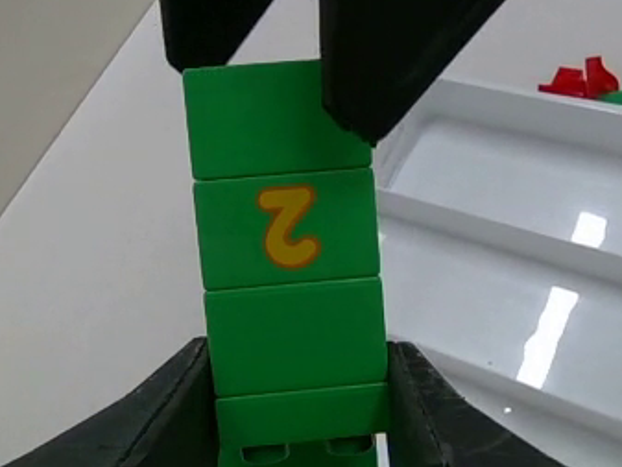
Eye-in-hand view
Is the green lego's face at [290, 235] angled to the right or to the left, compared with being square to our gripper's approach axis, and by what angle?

Right by 4°.

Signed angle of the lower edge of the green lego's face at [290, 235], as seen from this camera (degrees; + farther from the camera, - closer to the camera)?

2

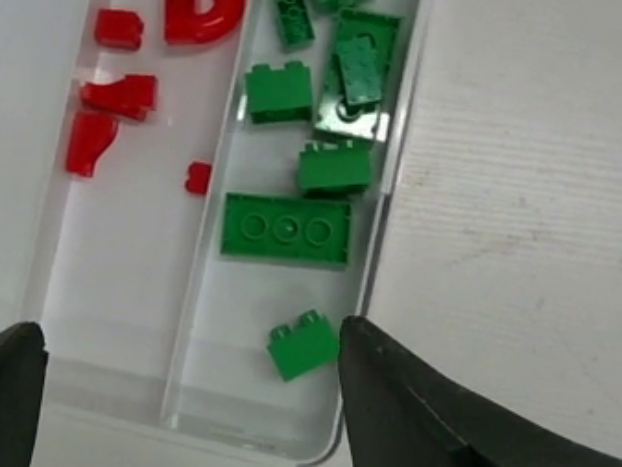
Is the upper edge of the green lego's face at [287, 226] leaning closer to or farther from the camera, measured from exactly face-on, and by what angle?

Farther by 6°.

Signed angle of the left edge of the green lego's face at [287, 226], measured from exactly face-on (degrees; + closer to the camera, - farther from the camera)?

-3

